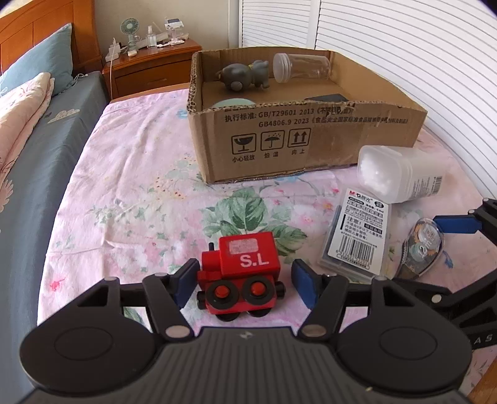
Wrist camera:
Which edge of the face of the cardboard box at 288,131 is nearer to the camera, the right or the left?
Left.
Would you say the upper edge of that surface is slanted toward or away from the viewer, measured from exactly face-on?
Toward.
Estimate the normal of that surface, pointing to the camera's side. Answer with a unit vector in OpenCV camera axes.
x=0.21, y=0.75, z=-0.62
